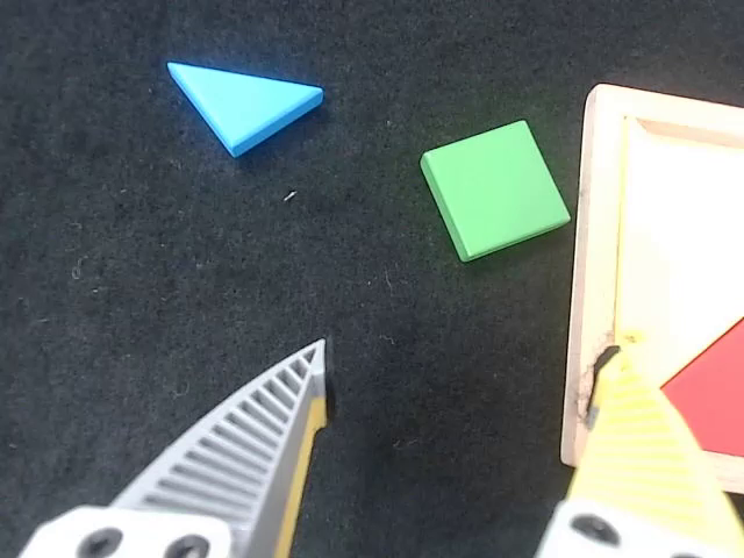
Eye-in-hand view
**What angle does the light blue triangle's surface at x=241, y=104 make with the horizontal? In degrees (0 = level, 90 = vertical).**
2°

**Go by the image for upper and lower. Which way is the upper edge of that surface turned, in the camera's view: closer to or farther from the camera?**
farther from the camera

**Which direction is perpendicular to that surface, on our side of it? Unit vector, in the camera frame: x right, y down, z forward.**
x=0.10, y=-0.24, z=-0.97

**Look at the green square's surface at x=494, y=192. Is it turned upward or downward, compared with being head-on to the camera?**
upward

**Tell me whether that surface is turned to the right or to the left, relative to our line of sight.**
to the right

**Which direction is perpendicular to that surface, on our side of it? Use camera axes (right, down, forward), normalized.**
x=0.10, y=-0.19, z=-0.98

